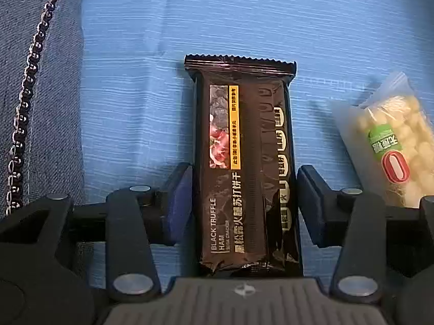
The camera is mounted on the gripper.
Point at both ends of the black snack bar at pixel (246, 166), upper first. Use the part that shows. (239, 52) and (254, 279)
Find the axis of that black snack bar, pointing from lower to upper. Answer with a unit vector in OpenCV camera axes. (-0.03, -0.94, 0.35)
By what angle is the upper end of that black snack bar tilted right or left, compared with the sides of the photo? left by 4°
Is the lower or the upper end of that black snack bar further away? the upper end
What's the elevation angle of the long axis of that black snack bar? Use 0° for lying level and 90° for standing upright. 2°
